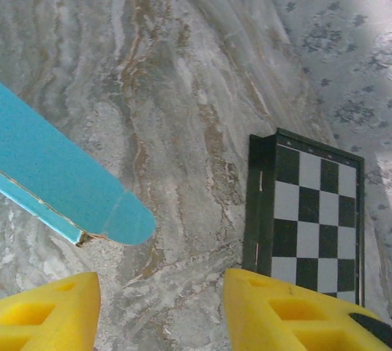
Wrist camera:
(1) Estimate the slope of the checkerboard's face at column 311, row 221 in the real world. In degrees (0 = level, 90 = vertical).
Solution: 0 deg
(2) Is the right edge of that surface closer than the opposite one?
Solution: no
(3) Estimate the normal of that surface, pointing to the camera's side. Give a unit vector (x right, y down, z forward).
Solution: x=0.59, y=-0.07, z=-0.80
